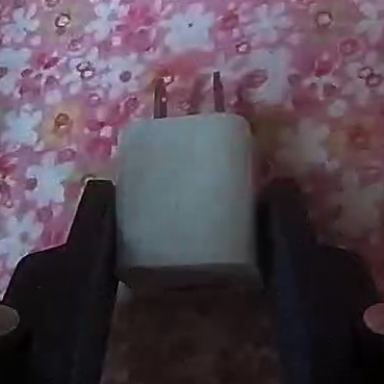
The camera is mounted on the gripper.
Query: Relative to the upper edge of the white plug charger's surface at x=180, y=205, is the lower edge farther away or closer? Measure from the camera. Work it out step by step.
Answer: Normal (right, down, forward): x=-0.14, y=-0.34, z=-0.93
Result: Closer.
